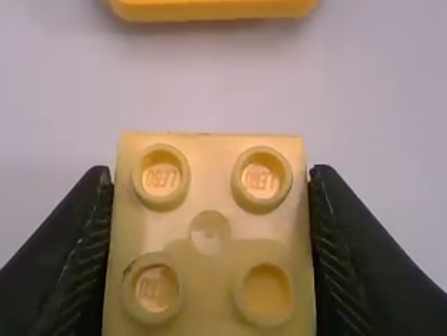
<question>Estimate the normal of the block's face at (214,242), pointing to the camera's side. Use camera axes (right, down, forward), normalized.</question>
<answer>[0.04, -0.24, -0.97]</answer>
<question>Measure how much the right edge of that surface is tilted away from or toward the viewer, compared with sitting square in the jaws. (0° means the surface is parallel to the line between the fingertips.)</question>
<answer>away from the viewer by 1 degree</answer>
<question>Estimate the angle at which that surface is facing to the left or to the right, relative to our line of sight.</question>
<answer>to the right by 2 degrees</answer>
